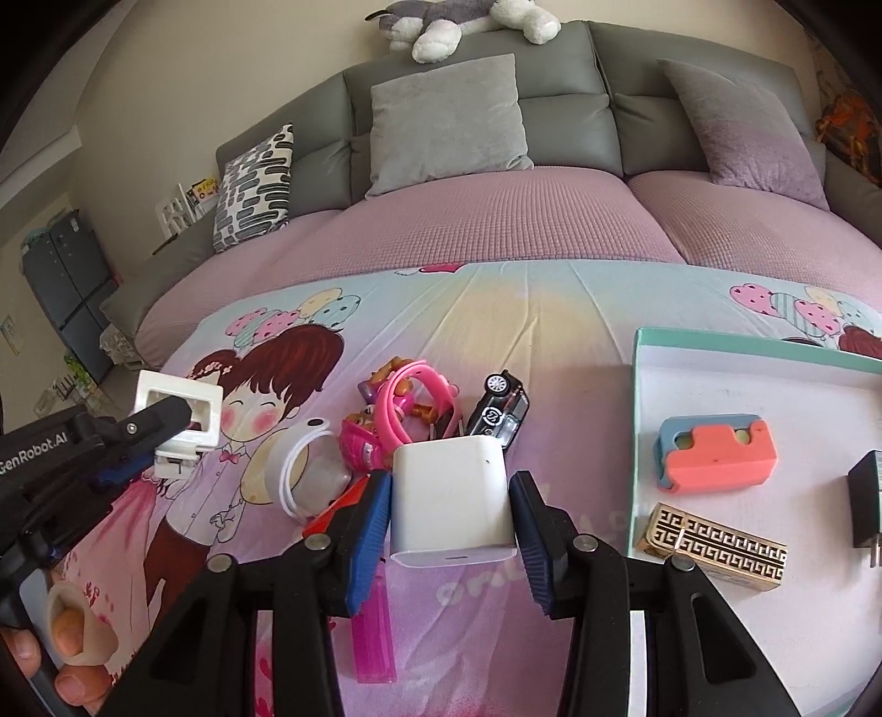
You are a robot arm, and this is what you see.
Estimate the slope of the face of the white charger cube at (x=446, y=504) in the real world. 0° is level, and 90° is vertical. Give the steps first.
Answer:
Normal (right, down, forward): (-0.11, -0.70, -0.71)
Up: (-0.25, -0.72, -0.65)
Result: 9 deg
